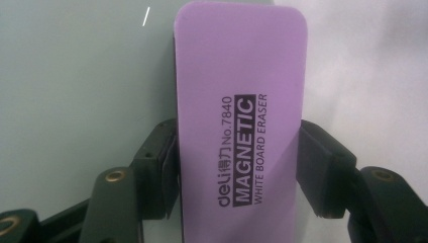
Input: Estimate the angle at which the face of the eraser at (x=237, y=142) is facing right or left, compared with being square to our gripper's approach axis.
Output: 9° right.
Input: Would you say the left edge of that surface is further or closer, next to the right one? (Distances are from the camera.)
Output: Closer.
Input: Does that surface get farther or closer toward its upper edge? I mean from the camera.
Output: Closer.
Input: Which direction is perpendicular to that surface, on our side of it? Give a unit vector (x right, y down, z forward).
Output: x=0.15, y=0.11, z=-0.98
